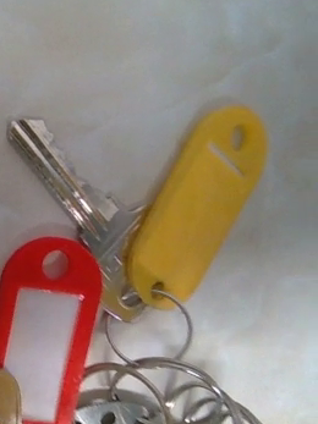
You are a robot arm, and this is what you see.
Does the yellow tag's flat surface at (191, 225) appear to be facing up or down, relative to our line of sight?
down
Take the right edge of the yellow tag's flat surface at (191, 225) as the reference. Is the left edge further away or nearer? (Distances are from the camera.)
nearer
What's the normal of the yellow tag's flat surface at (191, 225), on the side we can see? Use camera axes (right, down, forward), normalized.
(0.70, 0.11, -0.70)
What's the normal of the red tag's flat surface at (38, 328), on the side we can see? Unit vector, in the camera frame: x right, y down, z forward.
(0.63, 0.11, -0.77)
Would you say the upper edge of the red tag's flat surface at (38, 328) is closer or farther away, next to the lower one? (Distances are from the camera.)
closer
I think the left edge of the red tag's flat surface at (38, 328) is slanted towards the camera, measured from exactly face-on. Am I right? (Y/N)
Y
